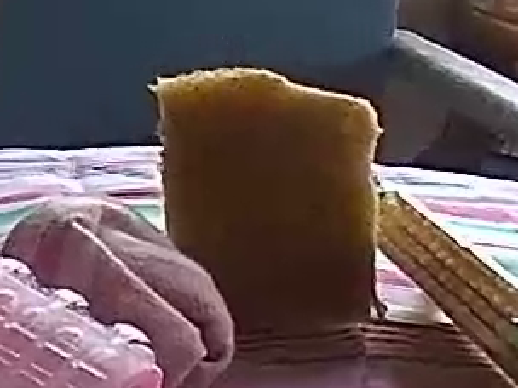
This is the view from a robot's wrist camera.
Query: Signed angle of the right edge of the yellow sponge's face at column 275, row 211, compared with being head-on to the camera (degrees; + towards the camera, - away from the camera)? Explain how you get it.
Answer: Normal (right, down, forward): x=0.10, y=-0.03, z=-0.99
Result: -7
